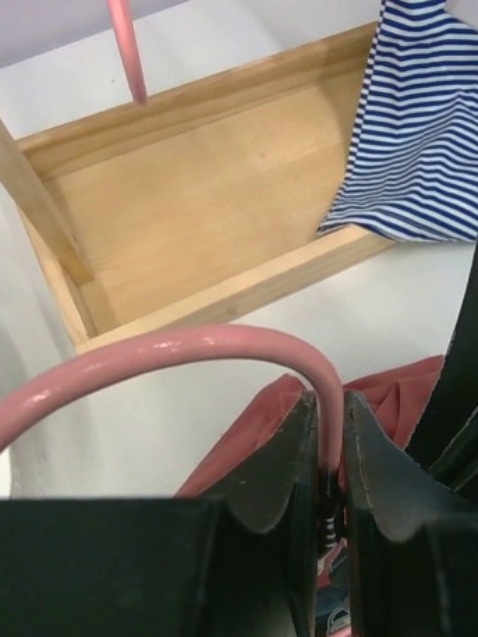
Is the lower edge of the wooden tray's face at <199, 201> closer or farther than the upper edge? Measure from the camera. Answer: closer
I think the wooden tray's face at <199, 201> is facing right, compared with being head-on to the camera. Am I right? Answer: no
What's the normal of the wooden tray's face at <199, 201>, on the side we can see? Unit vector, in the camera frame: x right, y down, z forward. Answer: [-0.07, -0.39, -0.92]
